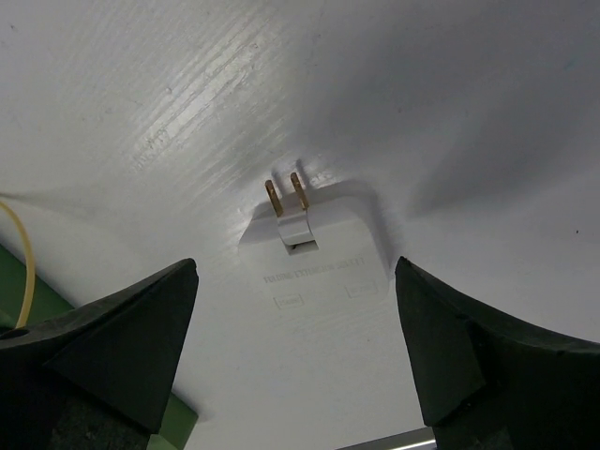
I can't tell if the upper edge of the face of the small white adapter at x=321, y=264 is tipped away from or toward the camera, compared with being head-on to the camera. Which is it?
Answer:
Toward the camera
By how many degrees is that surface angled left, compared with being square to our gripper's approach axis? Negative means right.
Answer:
8
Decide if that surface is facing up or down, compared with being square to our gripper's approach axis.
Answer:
Up
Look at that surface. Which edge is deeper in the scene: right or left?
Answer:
The left edge
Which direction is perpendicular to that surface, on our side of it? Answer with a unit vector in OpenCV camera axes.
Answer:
(-0.16, 0.53, -0.83)
